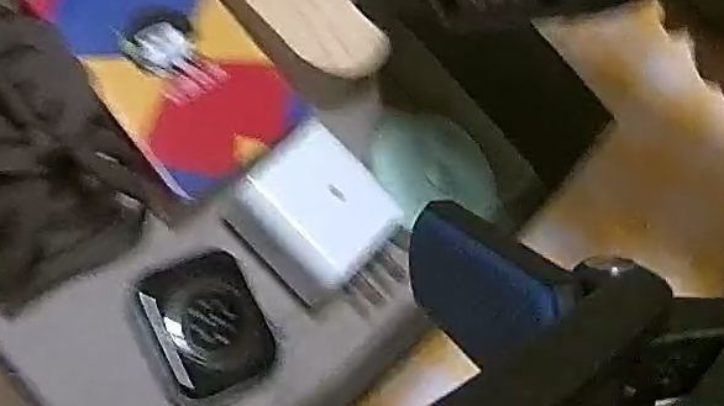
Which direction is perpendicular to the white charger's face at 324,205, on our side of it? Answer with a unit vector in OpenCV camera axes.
x=0.39, y=-0.37, z=-0.84
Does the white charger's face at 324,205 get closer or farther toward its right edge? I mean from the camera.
farther
